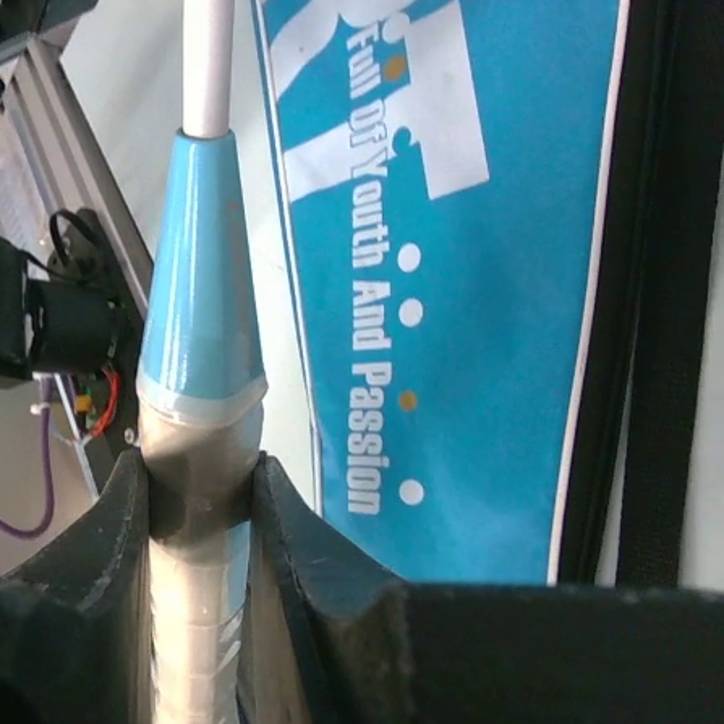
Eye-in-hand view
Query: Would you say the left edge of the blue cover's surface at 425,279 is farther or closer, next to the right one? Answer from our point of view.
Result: farther
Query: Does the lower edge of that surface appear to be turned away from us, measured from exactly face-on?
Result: no
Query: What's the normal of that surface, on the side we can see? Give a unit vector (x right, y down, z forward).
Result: (-0.54, -0.08, -0.84)
